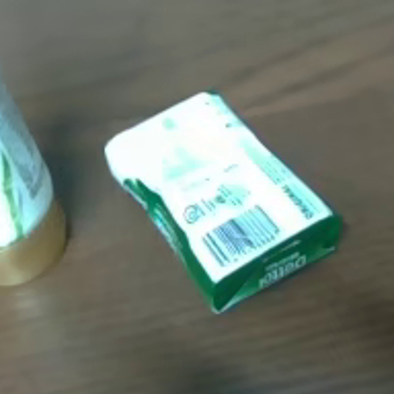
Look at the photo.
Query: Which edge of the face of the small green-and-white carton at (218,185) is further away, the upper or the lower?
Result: Upper
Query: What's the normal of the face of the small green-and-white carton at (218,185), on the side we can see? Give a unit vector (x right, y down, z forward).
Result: (-0.16, -0.62, -0.77)
